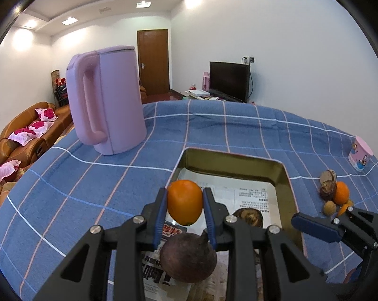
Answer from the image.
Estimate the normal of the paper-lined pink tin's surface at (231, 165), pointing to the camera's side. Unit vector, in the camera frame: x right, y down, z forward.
x=-0.25, y=0.57, z=-0.78

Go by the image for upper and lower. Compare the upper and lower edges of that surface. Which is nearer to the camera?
the upper edge

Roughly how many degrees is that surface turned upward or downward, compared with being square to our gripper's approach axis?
23° downward

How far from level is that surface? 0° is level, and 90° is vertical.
88°

